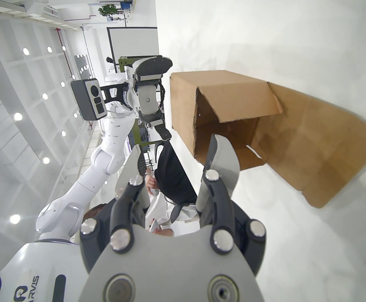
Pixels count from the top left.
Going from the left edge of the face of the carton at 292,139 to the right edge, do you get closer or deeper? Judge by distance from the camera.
Closer
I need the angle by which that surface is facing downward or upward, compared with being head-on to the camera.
Downward by 14°
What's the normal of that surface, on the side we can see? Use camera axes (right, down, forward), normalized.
(-0.94, 0.23, -0.26)
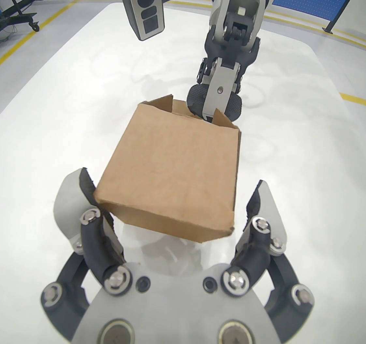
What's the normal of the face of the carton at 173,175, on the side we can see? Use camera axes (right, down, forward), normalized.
(0.12, -0.47, -0.87)
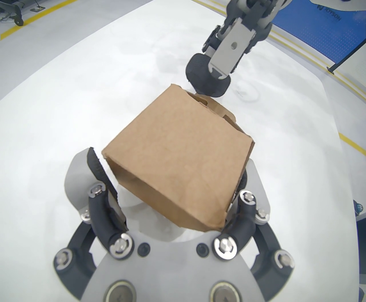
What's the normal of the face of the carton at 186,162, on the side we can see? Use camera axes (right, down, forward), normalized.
(0.22, -0.37, -0.90)
